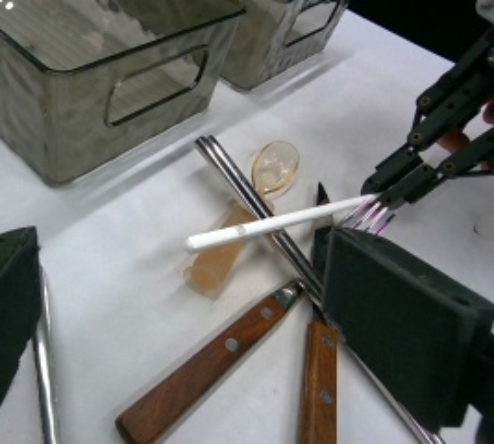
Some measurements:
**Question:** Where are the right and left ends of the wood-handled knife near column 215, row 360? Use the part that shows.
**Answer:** column 302, row 284 and column 124, row 439

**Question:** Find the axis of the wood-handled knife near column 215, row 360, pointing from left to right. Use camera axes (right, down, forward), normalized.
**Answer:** (0.62, -0.42, 0.66)

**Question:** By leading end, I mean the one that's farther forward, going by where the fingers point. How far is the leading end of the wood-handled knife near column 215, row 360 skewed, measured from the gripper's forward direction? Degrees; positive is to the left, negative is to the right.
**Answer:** -51

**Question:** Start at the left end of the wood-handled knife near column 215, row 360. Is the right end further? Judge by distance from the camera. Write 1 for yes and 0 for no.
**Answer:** 1

